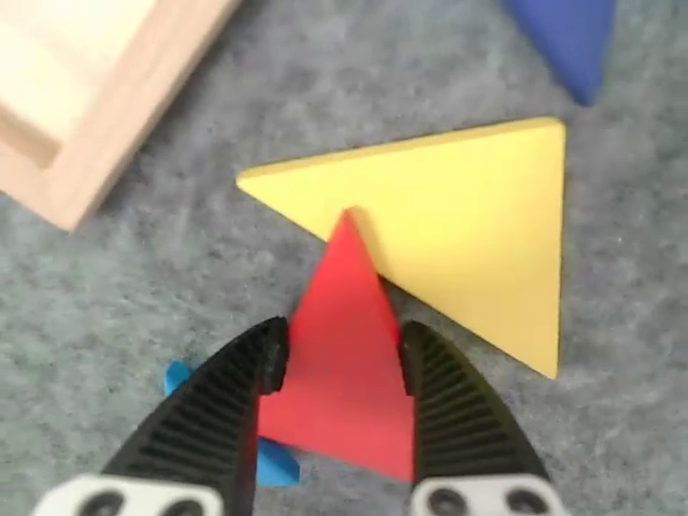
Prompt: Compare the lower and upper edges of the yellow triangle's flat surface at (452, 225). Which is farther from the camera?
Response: the lower edge

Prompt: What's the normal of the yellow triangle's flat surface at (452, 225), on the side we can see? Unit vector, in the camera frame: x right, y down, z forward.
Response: x=-0.01, y=0.45, z=-0.89

